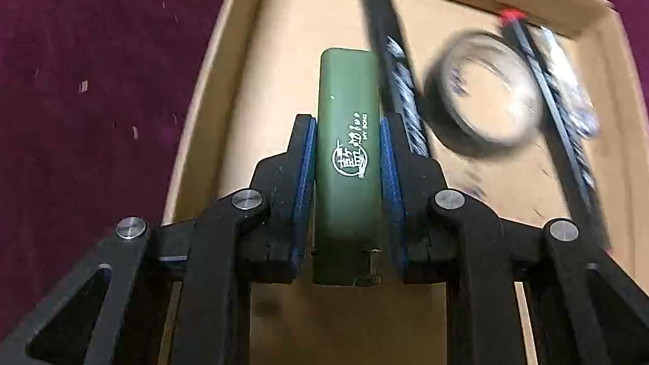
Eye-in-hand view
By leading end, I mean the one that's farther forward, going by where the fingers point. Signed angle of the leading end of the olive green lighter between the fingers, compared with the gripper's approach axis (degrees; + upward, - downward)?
42
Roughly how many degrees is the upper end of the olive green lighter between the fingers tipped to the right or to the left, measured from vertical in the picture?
Right by 1 degree.
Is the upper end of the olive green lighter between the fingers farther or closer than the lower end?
Farther.
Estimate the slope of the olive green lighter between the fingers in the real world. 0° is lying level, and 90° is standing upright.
2 degrees.
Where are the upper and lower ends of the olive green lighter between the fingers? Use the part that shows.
[351, 48] and [346, 285]
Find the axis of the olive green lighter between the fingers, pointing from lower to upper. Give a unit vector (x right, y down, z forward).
x=0.04, y=-0.98, z=0.17
